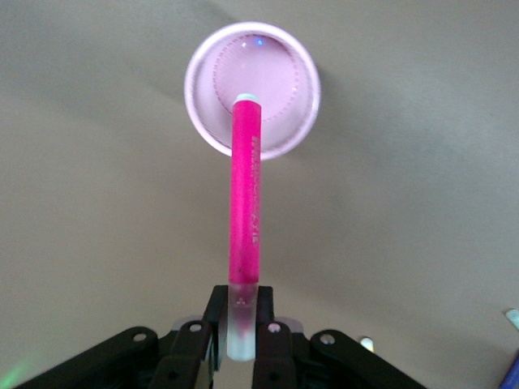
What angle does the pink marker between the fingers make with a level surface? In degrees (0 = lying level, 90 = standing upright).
30 degrees.
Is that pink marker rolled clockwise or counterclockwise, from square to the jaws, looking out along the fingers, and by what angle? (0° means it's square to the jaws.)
CW by 3 degrees.
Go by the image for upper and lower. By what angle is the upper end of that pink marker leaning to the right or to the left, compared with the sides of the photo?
Right by 2 degrees.
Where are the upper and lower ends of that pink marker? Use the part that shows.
<250, 94> and <239, 360>
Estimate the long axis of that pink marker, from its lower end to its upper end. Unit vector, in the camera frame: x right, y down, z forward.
(0.04, -1.00, 0.05)
